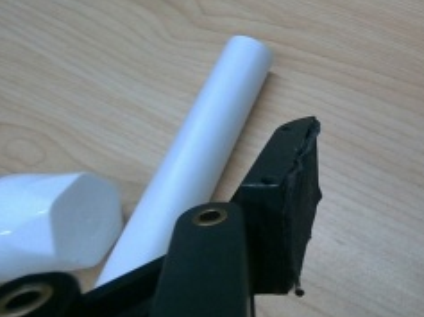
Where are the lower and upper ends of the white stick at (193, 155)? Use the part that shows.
(117, 292) and (258, 41)

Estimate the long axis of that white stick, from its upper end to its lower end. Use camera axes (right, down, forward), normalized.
(-0.42, 0.86, -0.29)

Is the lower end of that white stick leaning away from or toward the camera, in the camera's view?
toward

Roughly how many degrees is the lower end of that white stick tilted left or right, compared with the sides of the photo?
29° left

